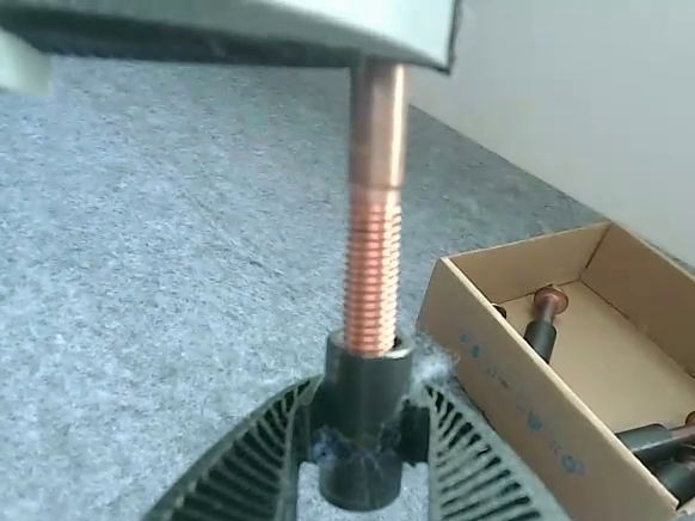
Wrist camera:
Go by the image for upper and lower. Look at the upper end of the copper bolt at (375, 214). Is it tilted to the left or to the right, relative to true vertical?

to the left

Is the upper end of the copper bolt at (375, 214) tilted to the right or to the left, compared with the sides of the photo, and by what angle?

2° to the right

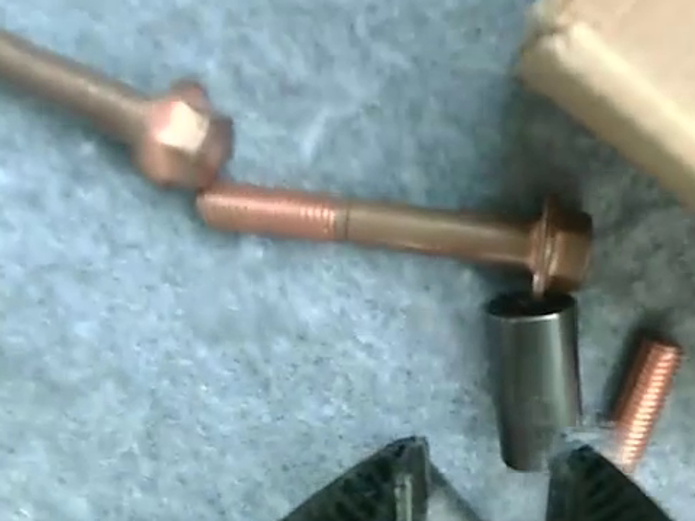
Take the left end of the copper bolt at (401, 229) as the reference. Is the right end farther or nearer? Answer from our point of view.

nearer

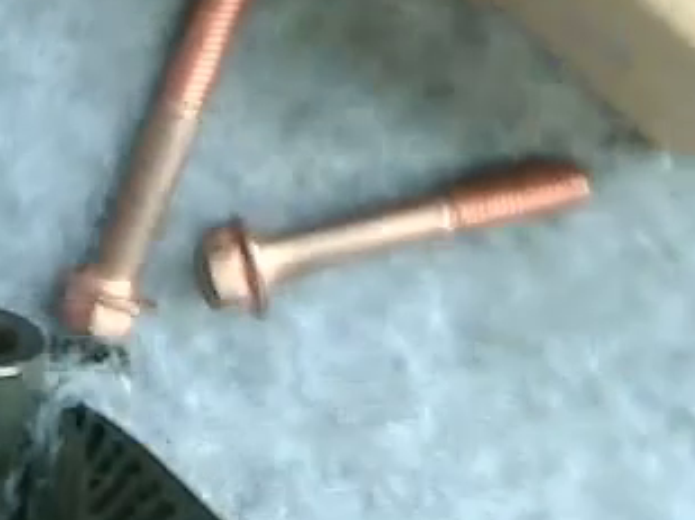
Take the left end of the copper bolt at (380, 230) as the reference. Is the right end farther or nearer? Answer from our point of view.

farther

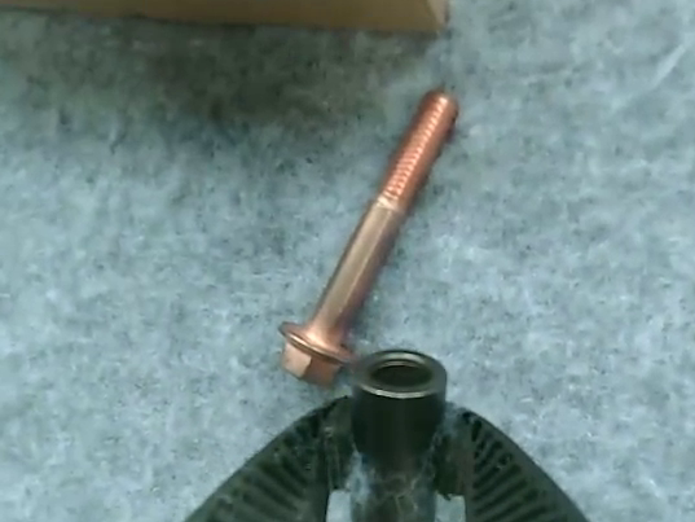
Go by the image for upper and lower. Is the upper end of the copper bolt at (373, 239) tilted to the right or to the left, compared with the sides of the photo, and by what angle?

28° to the right

